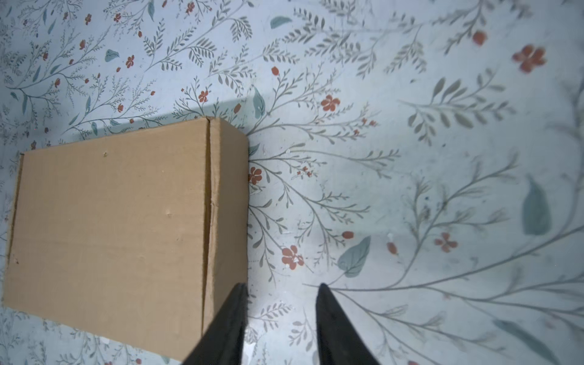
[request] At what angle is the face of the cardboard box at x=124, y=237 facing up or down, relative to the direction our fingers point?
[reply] up by 33°
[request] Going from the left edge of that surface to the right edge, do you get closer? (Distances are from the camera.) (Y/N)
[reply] Y
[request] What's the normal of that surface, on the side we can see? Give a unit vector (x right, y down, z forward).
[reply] [-0.29, -0.09, -0.95]
